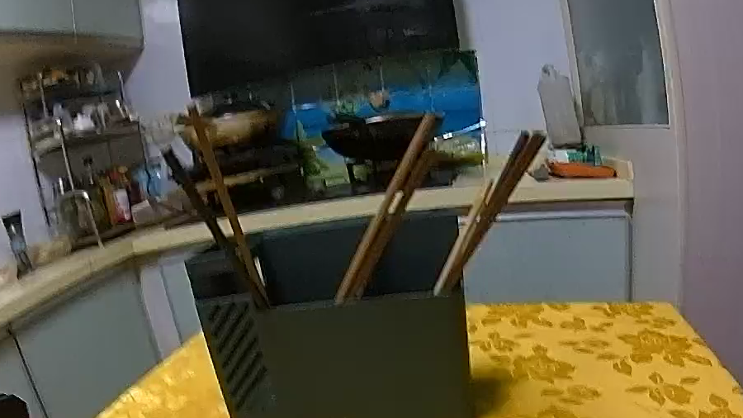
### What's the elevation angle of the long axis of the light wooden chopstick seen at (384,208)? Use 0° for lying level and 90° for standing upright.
54°

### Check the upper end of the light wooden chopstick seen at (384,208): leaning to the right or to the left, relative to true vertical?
right

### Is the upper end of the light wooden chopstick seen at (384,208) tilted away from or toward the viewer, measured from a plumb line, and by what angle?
away by 10°

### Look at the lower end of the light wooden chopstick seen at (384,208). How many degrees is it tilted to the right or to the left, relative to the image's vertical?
left by 27°

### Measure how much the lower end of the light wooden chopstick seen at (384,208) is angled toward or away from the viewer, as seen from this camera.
toward by 3°

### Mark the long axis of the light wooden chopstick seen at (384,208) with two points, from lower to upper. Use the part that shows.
(337,303) and (432,114)

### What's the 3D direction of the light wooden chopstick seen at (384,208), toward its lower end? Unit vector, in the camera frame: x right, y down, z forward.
x=-0.44, y=0.90, z=-0.03

